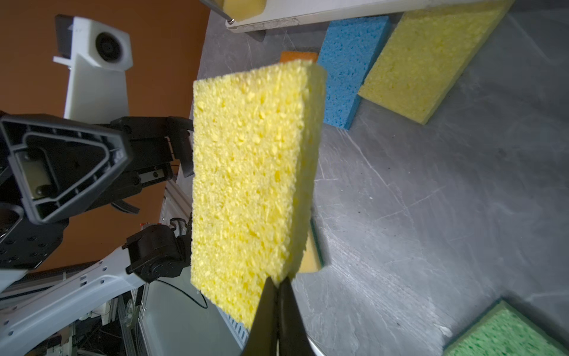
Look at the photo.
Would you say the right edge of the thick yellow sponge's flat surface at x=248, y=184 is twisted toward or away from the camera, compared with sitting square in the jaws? toward the camera
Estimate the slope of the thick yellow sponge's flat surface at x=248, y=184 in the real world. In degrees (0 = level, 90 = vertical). 11°
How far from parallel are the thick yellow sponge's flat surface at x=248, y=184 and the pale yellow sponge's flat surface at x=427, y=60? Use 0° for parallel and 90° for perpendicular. 12°
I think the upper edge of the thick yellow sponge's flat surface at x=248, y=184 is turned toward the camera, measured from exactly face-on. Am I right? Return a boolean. true
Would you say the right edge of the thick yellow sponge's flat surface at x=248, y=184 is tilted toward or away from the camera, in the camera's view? toward the camera
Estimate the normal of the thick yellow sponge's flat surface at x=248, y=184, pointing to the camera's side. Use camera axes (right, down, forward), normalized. (-0.55, 0.12, -0.83)
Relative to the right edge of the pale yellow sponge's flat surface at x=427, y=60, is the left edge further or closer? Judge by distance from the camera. further
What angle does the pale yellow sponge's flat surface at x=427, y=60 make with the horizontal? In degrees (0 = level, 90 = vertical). 1°
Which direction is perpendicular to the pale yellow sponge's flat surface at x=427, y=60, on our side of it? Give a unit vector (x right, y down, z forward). (-0.64, -0.05, -0.77)
